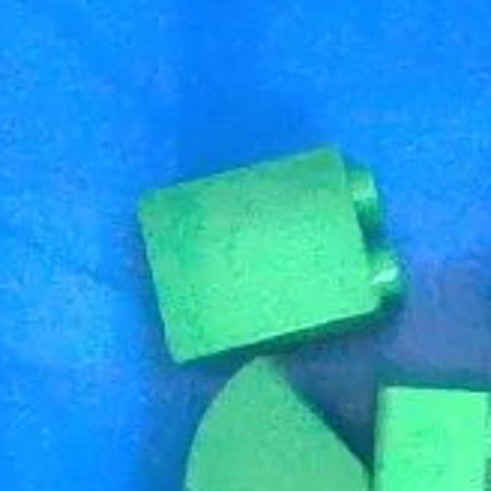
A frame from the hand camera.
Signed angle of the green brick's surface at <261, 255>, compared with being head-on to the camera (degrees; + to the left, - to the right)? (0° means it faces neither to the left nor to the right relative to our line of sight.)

8

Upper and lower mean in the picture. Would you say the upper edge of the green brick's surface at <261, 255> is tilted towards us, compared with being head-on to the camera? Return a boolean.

False

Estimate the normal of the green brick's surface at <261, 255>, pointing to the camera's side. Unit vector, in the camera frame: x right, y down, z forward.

[-0.14, -0.16, -0.98]

